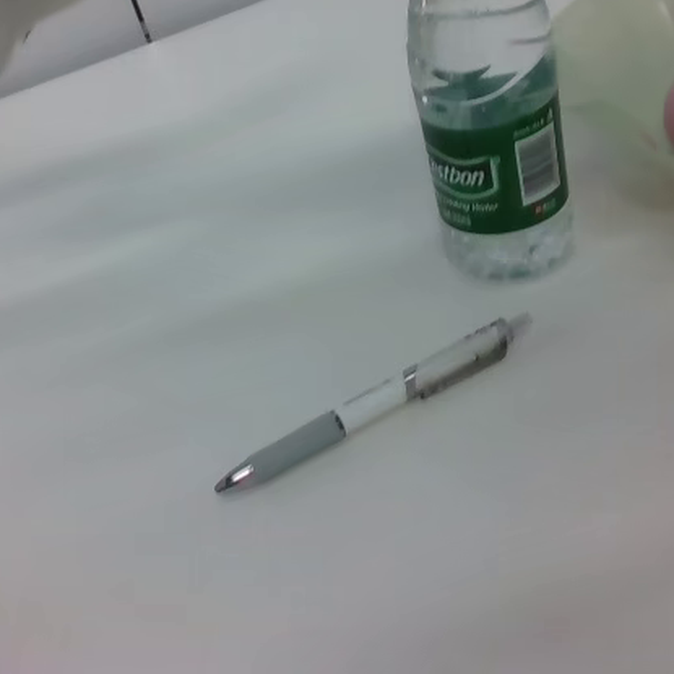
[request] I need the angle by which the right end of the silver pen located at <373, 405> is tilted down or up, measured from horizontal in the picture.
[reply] up by 28°
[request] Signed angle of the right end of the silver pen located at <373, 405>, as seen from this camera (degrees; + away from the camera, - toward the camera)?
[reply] 13
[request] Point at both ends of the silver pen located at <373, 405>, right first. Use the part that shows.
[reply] <532, 321> and <215, 490>
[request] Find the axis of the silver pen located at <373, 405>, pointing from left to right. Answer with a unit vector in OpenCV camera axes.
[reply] (0.87, -0.45, 0.21)
